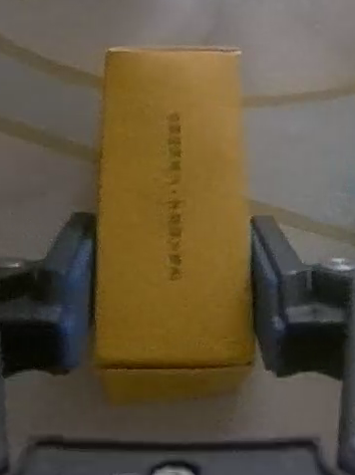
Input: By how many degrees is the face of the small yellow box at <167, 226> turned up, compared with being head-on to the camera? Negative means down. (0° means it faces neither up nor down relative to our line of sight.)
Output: 21
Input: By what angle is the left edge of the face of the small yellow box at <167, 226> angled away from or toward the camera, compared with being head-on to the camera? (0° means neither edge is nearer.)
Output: 0°.
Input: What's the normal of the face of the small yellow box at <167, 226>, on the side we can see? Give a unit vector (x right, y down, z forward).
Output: [0.02, -0.35, -0.94]
